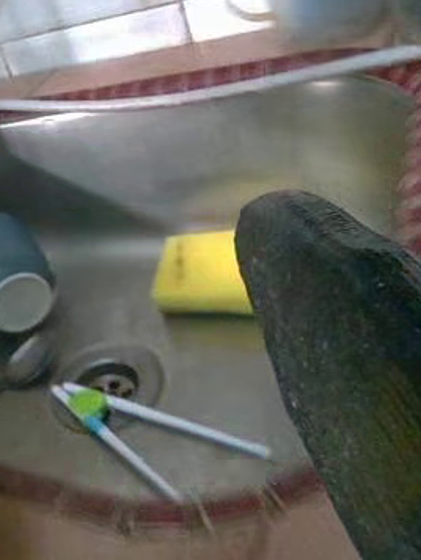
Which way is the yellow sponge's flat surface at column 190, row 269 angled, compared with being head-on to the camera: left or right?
Left
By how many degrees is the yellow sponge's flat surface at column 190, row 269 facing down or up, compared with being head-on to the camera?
38 deg up
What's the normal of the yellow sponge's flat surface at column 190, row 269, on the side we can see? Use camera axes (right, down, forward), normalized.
(-0.33, -0.56, -0.76)
